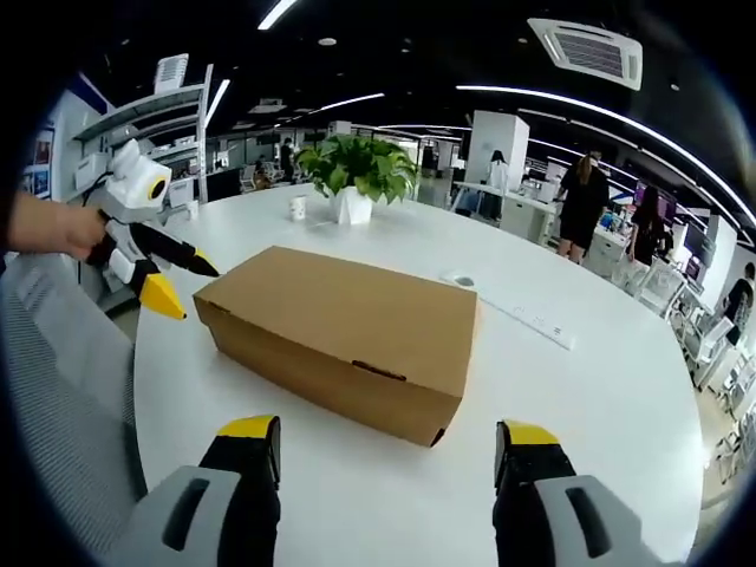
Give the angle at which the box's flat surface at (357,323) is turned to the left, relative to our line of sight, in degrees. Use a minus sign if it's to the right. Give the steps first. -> Normal (right, down, forward): [0.06, -0.87, -0.49]
Result: -1
